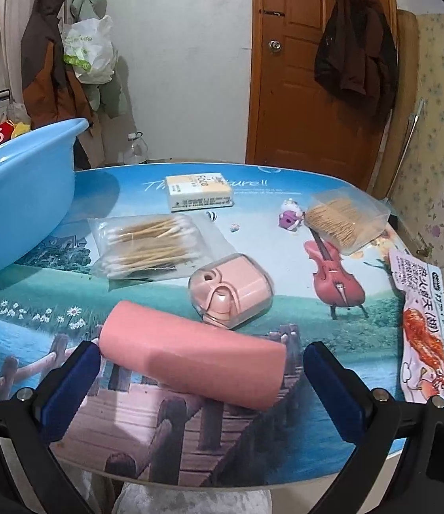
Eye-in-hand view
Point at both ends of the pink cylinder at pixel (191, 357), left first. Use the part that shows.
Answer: (104, 323) and (281, 383)
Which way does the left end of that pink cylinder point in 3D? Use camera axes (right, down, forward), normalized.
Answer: [-0.96, -0.24, 0.15]
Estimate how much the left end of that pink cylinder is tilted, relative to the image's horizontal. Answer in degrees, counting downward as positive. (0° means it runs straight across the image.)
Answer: -19
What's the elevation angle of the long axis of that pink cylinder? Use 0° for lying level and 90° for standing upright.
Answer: 2°
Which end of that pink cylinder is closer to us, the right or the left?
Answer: the right end
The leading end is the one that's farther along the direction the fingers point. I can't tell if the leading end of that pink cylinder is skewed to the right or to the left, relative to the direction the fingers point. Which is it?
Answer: to the left
